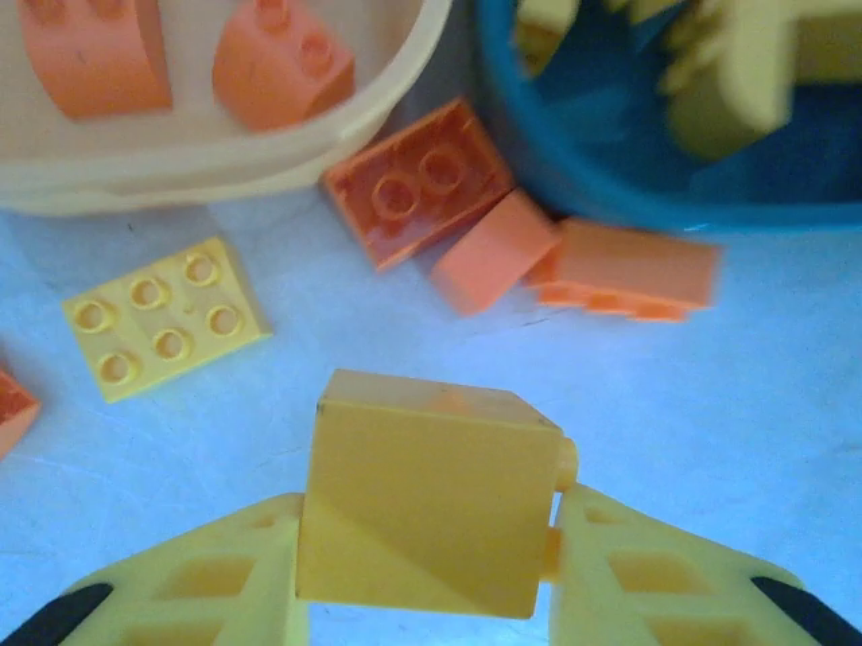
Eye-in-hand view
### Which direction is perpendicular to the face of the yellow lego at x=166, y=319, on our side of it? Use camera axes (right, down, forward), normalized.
[0.10, -0.07, -0.99]

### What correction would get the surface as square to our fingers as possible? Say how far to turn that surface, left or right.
turn it 6 degrees left

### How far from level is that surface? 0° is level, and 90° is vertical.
3 degrees

